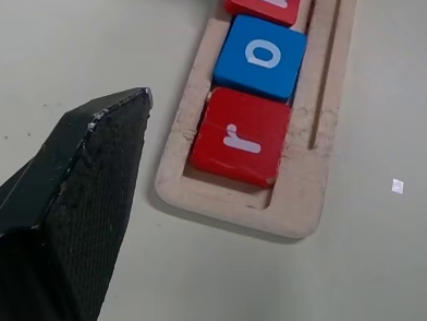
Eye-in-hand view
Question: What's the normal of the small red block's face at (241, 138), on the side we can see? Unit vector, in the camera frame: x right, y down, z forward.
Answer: [0.06, -0.26, -0.96]

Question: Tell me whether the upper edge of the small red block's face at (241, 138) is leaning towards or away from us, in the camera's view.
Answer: Away from us

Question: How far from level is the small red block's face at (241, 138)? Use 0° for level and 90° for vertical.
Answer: 2°

